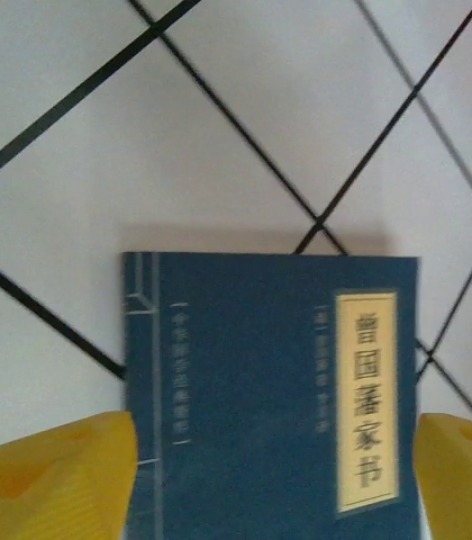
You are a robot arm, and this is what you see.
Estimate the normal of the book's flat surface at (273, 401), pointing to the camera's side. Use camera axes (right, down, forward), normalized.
(0.43, -0.04, -0.90)
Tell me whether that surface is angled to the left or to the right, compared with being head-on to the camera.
right
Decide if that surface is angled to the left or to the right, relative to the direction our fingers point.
right
